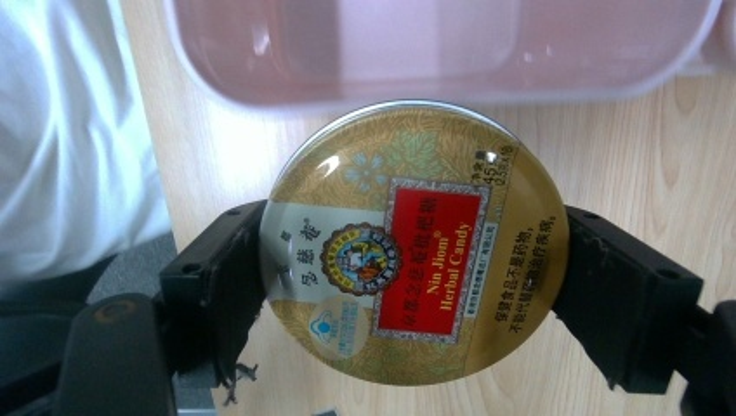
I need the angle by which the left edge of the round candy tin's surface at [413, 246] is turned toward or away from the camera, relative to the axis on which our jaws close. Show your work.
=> Normal (right, down, forward): x=-0.02, y=0.32, z=-0.95
Line between the fingertips: x=1.00, y=0.01, z=0.01
Result: 1° away
